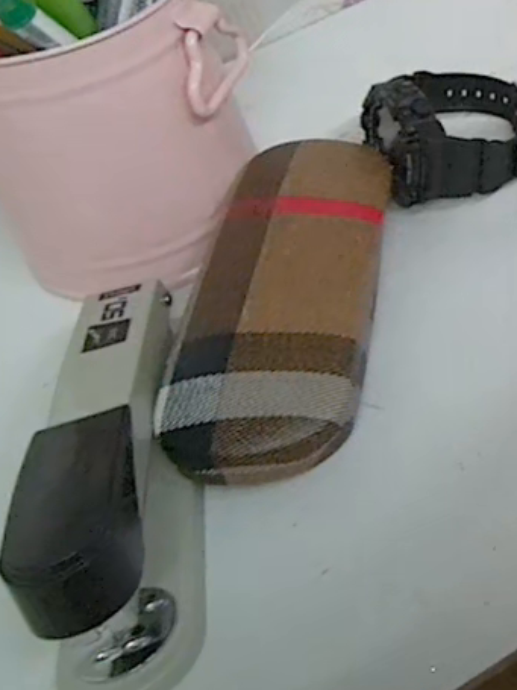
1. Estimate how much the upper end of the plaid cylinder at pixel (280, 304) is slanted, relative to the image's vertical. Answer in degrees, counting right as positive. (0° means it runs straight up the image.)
14
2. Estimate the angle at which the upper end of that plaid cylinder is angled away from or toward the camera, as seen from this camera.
40 deg away
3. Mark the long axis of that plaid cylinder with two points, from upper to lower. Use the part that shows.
(322, 136) and (235, 484)
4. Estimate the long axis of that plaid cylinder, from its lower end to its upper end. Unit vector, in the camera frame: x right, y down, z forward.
[0.14, -0.78, 0.61]
